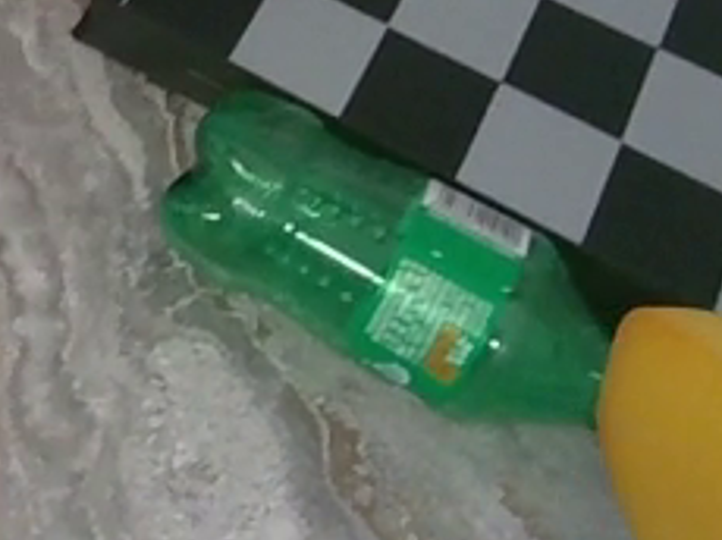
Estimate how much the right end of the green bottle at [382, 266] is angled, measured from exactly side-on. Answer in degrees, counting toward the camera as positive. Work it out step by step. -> Ends: right [610, 387]; left [181, 159]
Axis, left to right (right, down, forward): [0.89, 0.46, 0.02]
Result: -2
